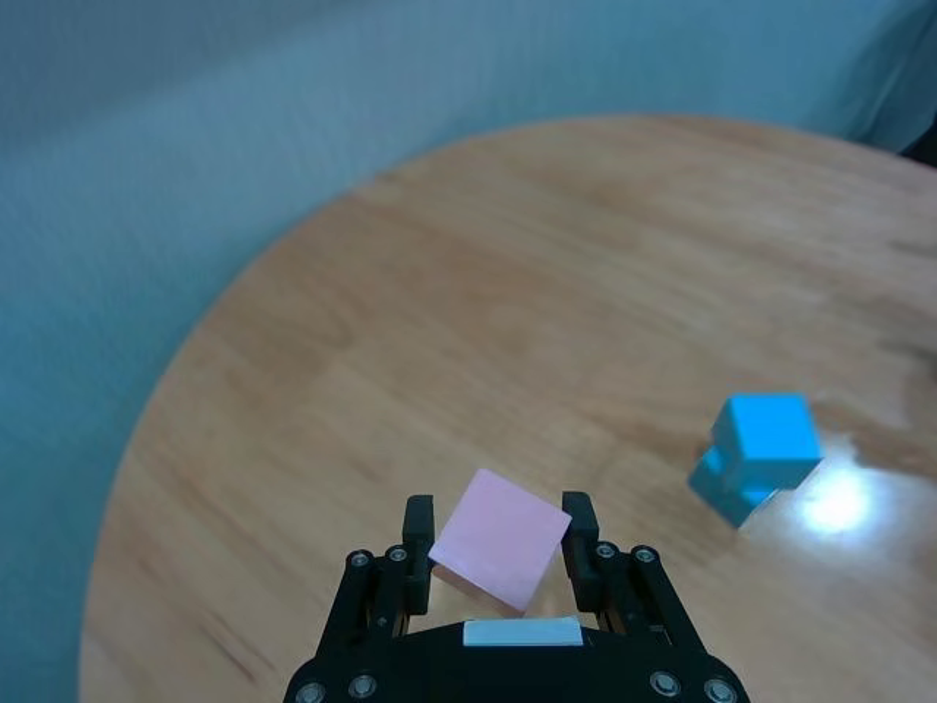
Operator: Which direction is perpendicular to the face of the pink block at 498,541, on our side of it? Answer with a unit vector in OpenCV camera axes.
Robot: x=0.03, y=-0.50, z=-0.86
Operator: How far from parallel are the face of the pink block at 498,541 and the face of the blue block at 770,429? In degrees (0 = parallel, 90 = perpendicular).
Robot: 10°
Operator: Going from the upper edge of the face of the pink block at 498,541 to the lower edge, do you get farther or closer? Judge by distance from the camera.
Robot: Closer
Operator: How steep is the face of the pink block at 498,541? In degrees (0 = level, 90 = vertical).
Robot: 9°
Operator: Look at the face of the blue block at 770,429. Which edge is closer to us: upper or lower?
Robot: Lower
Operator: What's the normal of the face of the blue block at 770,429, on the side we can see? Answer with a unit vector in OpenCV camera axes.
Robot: x=-0.09, y=-0.60, z=-0.79
